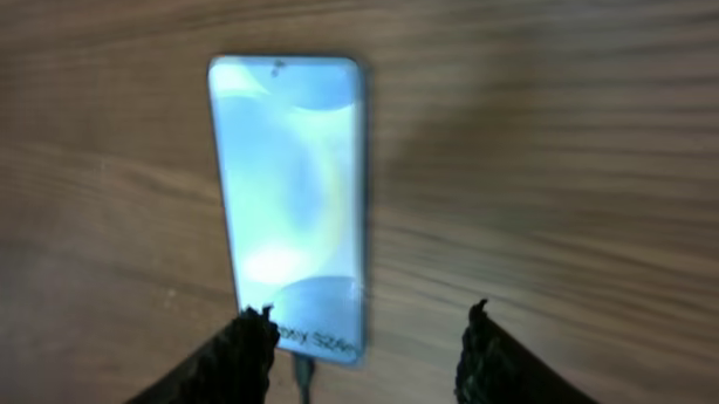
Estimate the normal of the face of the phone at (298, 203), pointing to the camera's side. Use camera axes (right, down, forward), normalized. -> (-0.31, 0.33, -0.89)
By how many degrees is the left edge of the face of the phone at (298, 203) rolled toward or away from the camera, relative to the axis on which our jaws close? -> 16° away.
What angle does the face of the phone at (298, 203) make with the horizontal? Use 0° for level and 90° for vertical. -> 1°.
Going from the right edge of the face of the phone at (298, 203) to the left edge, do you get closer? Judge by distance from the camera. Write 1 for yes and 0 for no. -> 0
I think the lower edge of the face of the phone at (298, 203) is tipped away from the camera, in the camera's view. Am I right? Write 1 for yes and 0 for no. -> 1
